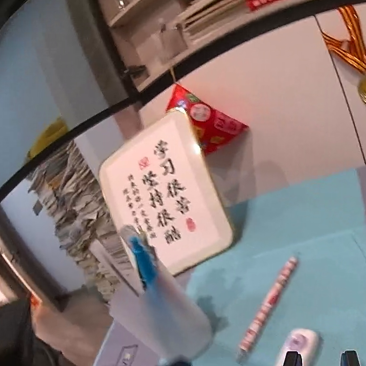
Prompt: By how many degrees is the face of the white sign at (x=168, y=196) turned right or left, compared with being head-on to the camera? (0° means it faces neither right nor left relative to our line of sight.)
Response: 28 deg left

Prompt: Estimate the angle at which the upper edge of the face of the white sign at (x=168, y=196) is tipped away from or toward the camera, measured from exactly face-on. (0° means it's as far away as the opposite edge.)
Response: 0 deg

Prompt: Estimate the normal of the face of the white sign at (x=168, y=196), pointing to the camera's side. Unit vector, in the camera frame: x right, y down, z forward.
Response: [-0.43, -0.05, -0.90]

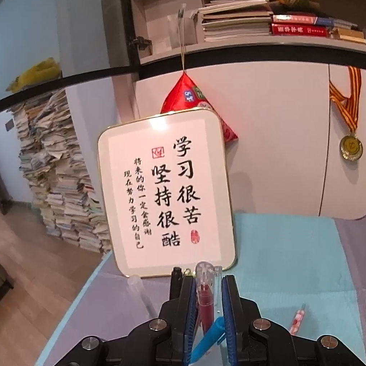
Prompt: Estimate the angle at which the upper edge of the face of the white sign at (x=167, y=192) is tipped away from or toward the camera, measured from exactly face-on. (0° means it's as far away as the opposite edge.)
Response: 3 deg toward

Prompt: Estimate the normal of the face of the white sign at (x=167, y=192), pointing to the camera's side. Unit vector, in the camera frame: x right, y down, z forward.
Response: [-0.14, 0.01, -0.99]

